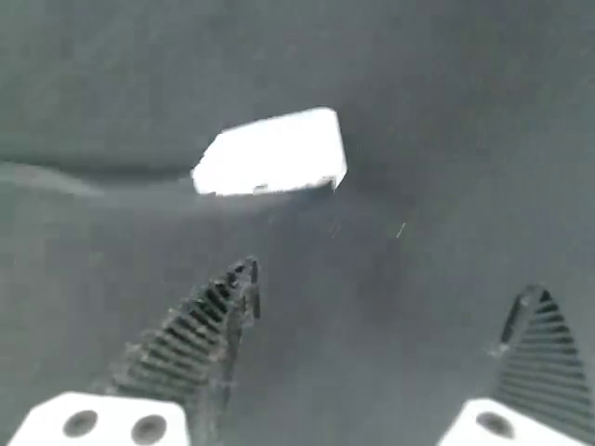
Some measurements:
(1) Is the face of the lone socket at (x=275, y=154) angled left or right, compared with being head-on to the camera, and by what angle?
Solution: 2 deg right
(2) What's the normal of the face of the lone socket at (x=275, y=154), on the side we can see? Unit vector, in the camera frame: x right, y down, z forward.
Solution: (0.09, 0.24, -0.97)
